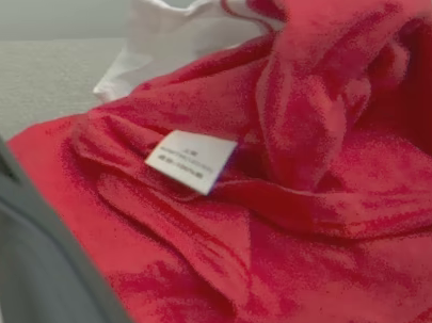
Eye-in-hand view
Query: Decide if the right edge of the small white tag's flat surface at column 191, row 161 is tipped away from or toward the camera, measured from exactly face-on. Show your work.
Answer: Normal (right, down, forward): x=0.16, y=-0.65, z=-0.74
Result: Away.
